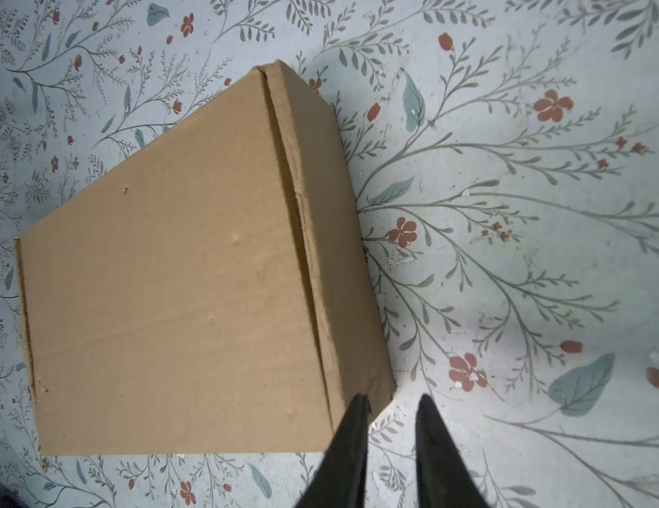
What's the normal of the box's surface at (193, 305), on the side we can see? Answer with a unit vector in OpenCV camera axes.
[-0.56, 0.02, -0.83]
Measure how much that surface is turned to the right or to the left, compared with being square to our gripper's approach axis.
25° left
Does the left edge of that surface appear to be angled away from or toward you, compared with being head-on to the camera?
away
